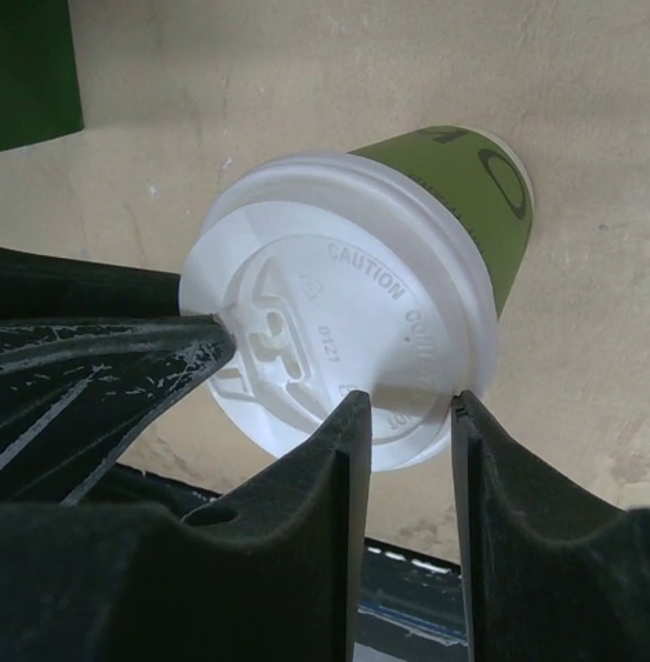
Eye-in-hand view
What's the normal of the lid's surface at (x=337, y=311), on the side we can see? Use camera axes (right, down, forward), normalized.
x=-0.44, y=0.48, z=-0.76
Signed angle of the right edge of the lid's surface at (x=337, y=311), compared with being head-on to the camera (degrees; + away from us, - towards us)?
-28
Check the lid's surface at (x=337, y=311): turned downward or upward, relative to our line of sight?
downward
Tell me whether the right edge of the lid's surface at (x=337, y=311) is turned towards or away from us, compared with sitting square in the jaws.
towards us
